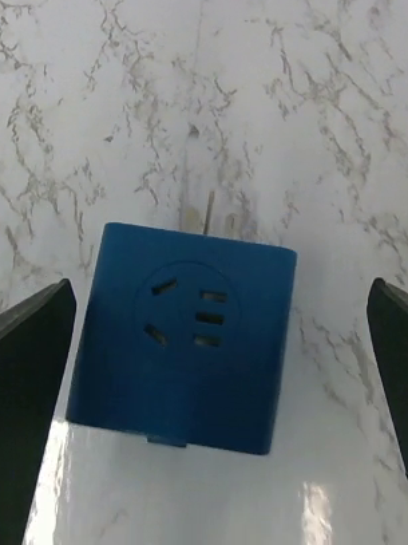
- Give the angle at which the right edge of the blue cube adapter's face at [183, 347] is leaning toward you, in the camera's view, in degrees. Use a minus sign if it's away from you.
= 4
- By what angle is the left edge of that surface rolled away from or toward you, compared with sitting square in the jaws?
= 0°
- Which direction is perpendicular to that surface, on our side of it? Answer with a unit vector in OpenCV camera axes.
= [-0.04, -0.17, -0.98]
